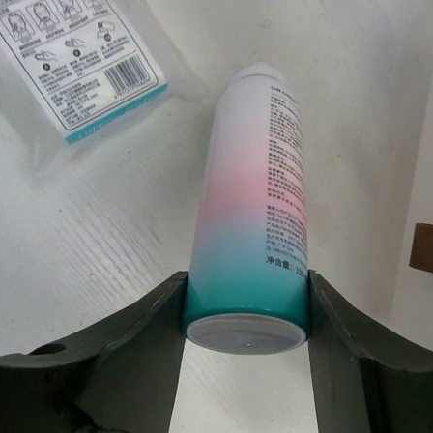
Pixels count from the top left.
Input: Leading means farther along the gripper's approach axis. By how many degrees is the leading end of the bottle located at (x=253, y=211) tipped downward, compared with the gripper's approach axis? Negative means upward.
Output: -6
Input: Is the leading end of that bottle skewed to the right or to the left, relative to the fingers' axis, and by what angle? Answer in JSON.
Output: {"direction": "right", "degrees": 1}
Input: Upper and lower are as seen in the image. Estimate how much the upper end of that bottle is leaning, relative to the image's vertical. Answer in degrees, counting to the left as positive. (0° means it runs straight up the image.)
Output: -3
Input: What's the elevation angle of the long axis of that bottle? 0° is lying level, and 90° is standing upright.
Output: 42°.
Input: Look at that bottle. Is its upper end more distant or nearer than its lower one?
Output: More distant.
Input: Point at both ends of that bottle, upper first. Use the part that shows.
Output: (x=260, y=63) and (x=246, y=353)
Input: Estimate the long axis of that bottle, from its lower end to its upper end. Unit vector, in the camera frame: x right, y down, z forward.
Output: x=0.10, y=-0.81, z=0.58
